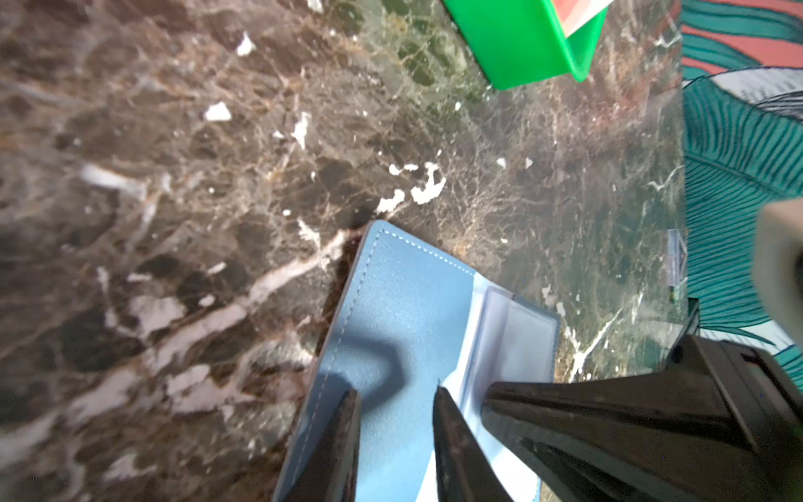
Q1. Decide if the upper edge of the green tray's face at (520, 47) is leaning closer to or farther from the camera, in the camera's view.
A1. Closer to the camera.

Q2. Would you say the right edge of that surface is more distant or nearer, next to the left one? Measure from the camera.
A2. Nearer.

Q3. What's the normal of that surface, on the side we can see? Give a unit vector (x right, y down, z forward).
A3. [-0.52, 0.85, -0.11]

